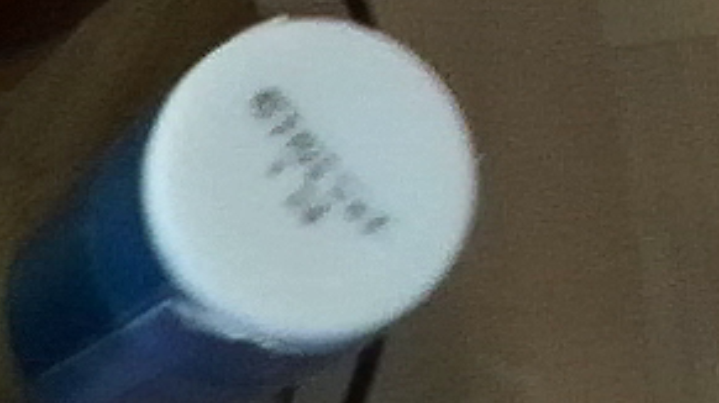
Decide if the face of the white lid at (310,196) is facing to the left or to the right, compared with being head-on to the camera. Right
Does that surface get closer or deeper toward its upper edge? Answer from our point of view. Deeper
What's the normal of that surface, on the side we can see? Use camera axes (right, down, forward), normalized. (0.38, -0.32, -0.87)
